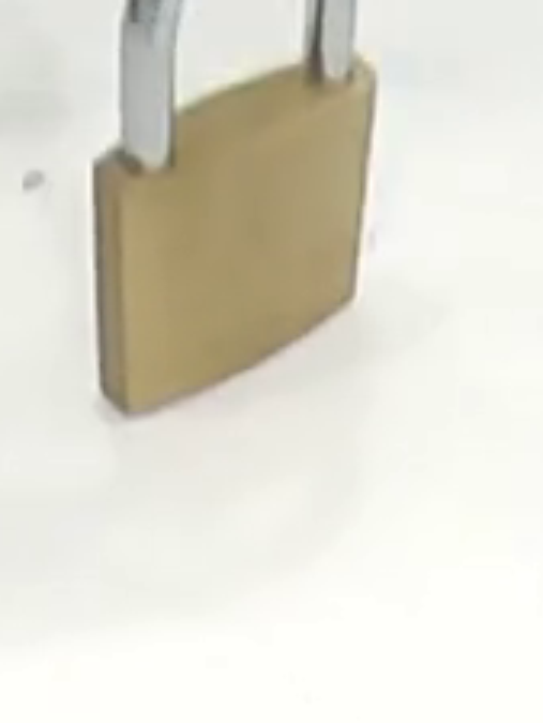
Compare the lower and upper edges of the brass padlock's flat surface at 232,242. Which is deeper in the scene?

lower

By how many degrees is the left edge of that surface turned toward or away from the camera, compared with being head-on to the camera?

toward by 39 degrees

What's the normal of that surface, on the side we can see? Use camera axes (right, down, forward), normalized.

(0.59, 0.43, -0.68)

